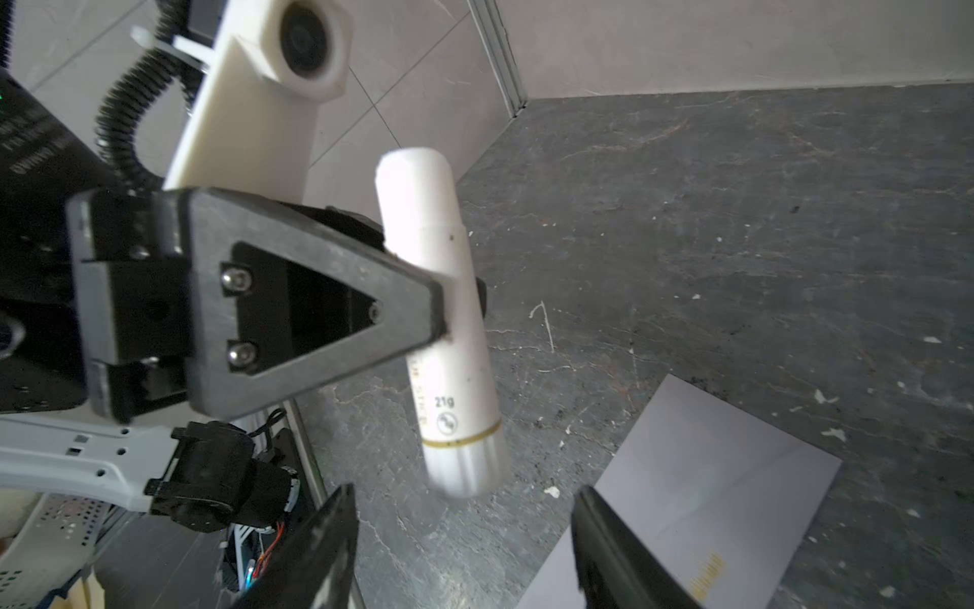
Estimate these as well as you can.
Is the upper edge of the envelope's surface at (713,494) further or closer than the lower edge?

Further

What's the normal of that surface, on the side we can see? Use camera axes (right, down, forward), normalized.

(-0.43, -0.58, -0.70)

